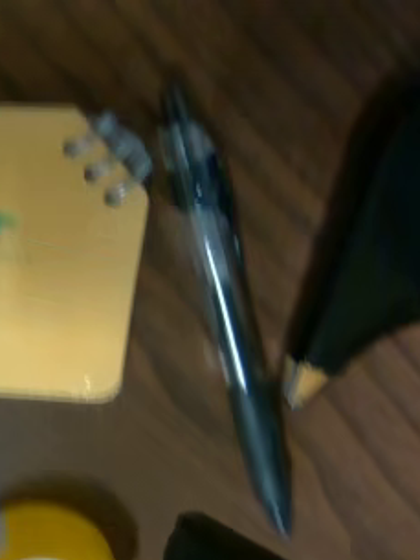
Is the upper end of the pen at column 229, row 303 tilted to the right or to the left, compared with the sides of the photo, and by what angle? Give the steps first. Ends: upper column 175, row 83; lower column 284, row 535
Result: 14 deg to the left
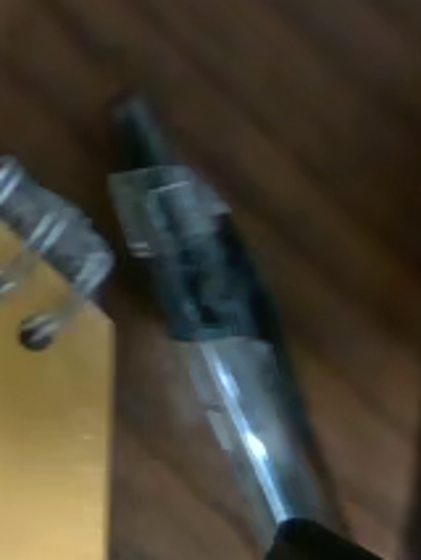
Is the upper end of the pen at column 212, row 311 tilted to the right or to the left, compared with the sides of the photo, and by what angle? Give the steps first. Ends: upper column 121, row 103; lower column 311, row 540
Result: 24 deg to the left
